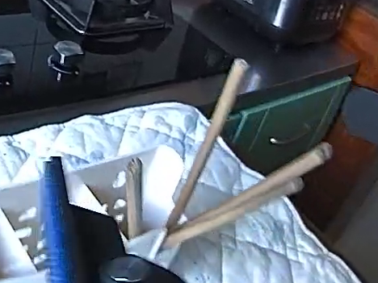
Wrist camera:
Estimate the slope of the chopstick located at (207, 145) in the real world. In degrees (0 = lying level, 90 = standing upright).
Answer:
86 degrees
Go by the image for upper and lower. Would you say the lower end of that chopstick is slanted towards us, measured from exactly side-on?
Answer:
no
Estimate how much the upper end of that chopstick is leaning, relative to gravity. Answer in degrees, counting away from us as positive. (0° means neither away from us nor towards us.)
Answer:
-4
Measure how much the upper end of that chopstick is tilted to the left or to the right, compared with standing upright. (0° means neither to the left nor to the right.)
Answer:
right by 1 degree
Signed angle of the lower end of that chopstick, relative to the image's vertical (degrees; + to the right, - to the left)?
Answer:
-24
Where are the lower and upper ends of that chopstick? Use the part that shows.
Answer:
(167, 229) and (243, 59)
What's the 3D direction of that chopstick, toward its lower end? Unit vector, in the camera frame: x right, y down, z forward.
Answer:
x=-0.30, y=0.72, z=0.63
